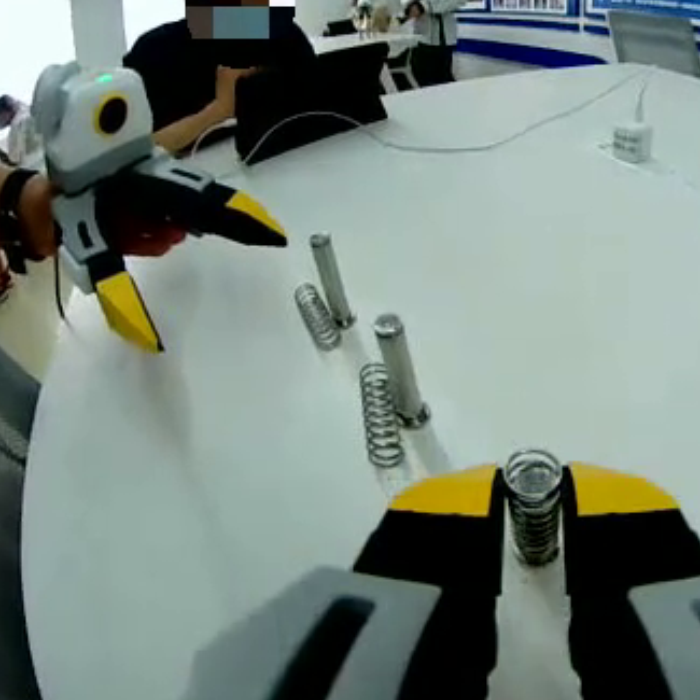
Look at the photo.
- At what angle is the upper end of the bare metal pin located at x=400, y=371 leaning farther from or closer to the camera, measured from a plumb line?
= 1 degree closer
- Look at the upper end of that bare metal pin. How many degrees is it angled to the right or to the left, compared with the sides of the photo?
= 16 degrees left
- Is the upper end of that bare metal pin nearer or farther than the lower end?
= nearer
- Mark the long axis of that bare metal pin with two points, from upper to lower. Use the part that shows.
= x=385, y=314 and x=417, y=427
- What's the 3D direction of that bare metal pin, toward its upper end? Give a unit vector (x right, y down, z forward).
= x=-0.25, y=-0.71, z=-0.66
